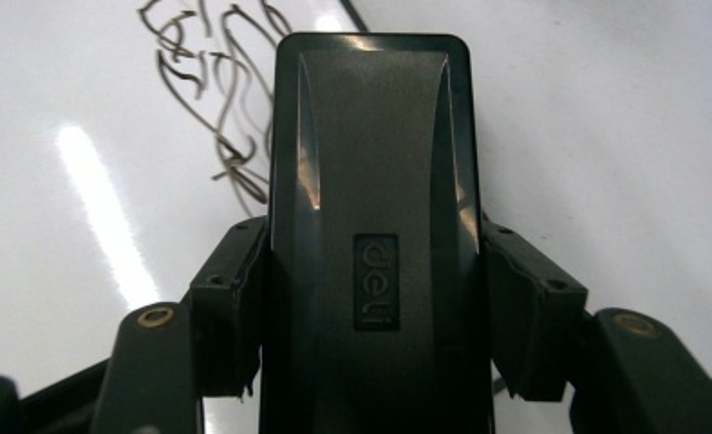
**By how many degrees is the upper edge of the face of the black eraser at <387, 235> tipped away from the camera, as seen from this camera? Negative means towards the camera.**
8

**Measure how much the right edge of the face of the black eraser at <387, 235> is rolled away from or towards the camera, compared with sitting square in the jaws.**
2 degrees towards

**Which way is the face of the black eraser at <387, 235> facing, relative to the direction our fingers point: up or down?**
up

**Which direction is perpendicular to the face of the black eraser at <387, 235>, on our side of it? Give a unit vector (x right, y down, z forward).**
(0.04, -0.19, -0.98)

